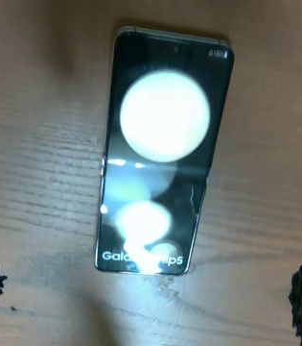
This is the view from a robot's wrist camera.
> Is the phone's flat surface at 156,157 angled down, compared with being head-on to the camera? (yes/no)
yes
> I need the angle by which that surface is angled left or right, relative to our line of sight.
7 degrees right
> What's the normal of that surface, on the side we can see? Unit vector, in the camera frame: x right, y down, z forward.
(0.10, 0.36, -0.93)
